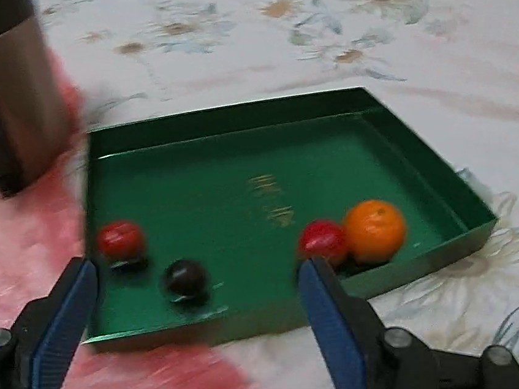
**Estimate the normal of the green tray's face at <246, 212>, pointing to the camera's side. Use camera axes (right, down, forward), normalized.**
[0.03, -0.73, -0.68]

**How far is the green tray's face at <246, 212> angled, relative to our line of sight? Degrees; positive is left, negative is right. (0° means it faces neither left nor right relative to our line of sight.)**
-1

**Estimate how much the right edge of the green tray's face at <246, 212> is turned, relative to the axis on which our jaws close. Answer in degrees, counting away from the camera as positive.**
-5

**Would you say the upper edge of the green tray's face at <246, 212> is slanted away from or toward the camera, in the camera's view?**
away

